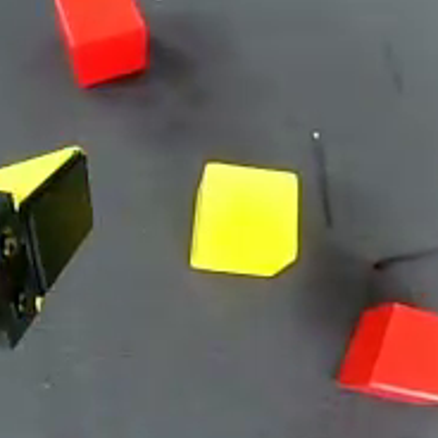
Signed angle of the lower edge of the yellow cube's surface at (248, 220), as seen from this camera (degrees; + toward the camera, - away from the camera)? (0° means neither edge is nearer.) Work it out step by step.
Normal (right, down, forward): [0.10, -0.26, -0.96]
Result: 15
